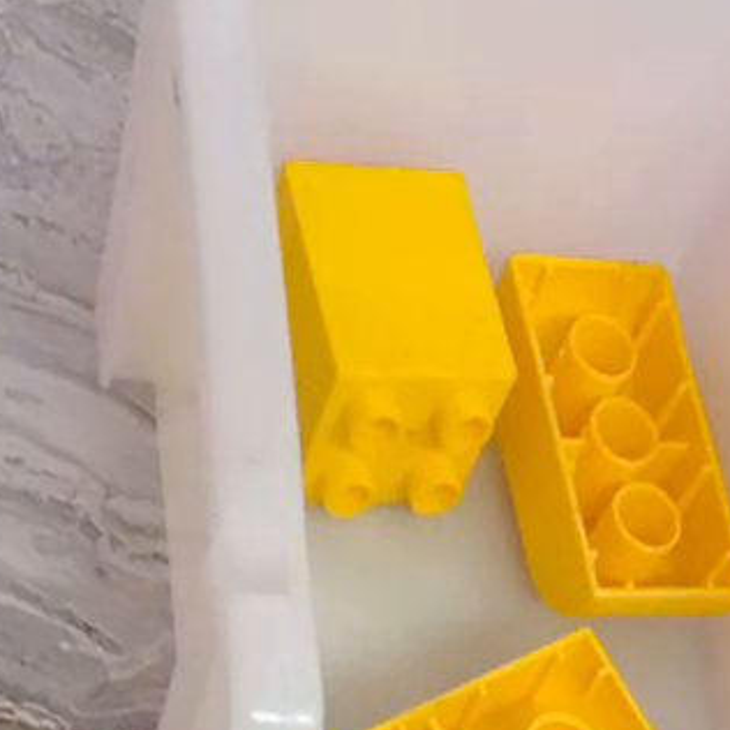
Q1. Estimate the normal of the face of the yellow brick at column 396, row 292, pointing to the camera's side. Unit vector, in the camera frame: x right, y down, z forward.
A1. [0.26, -0.62, -0.74]

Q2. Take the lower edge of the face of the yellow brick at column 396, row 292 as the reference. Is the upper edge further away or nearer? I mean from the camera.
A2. further away

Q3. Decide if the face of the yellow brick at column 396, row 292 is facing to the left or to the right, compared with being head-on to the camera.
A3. right

